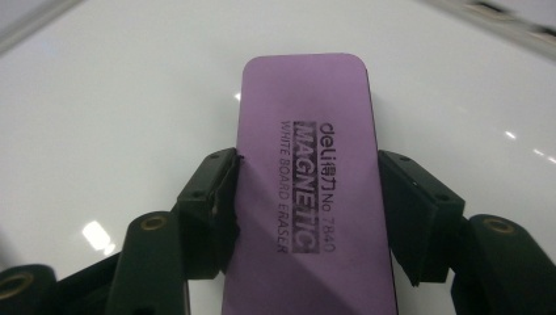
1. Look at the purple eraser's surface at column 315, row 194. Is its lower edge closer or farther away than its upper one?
closer
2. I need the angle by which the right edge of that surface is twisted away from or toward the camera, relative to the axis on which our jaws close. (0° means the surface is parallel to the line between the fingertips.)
toward the camera by 4°
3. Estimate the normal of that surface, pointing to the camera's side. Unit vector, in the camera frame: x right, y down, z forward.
(-0.07, -0.36, -0.93)
